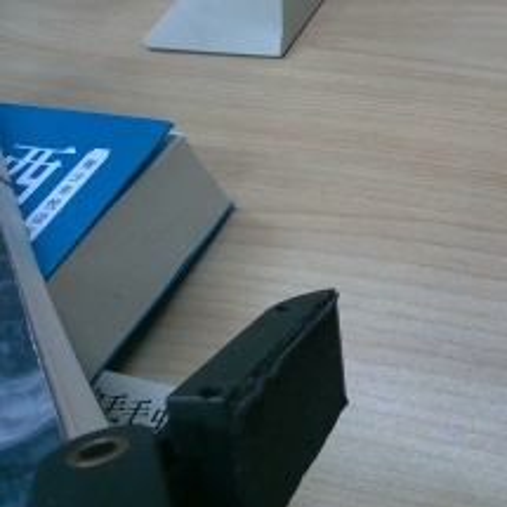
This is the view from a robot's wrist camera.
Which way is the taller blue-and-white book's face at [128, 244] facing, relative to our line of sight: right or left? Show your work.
Normal (right, down, forward): x=0.81, y=0.17, z=-0.55
Result: right
